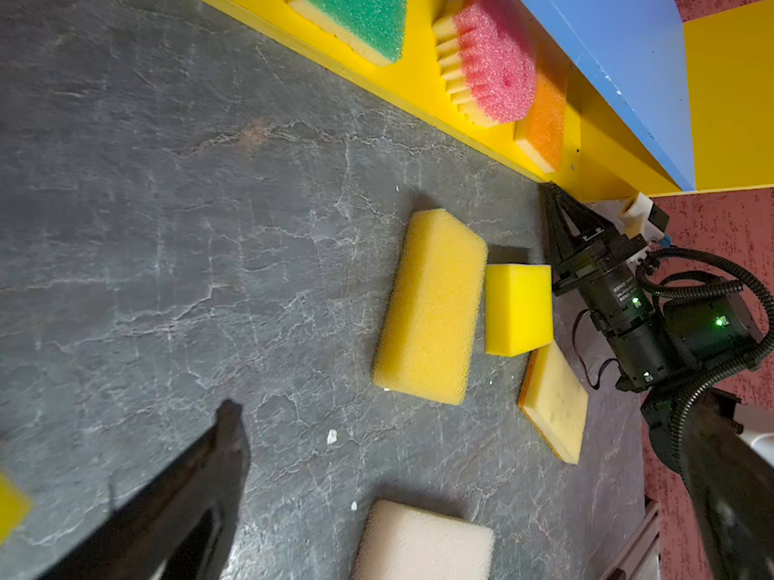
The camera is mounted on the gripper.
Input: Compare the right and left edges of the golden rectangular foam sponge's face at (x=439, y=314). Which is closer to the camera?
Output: the left edge
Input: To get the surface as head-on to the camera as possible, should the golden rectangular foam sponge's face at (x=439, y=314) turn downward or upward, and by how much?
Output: turn it 5 degrees upward
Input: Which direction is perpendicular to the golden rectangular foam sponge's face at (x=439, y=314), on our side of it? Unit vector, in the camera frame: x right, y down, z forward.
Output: [0.69, 0.03, -0.72]
